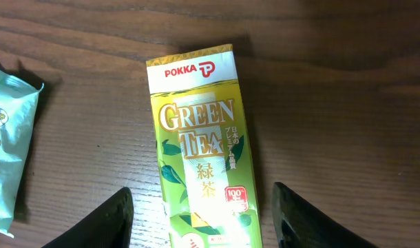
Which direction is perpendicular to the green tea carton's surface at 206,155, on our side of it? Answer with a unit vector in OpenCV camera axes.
(-0.05, 0.01, -1.00)
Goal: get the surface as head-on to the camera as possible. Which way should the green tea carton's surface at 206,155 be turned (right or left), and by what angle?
turn it 4° right
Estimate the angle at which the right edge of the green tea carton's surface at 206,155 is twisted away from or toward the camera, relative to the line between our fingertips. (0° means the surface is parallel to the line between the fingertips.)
6° toward the camera
